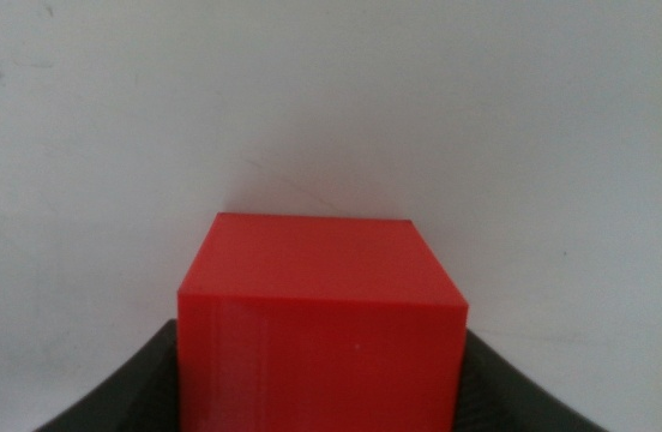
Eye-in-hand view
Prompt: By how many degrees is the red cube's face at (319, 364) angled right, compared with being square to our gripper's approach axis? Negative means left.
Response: -1

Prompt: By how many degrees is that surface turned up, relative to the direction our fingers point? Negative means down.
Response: 4

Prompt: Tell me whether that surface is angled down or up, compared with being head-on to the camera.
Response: Down

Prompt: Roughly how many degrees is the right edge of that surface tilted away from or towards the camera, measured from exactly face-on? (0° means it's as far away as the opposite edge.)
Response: Away by 3 degrees

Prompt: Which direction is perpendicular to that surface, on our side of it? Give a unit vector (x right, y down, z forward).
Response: (0.07, 0.28, -0.96)

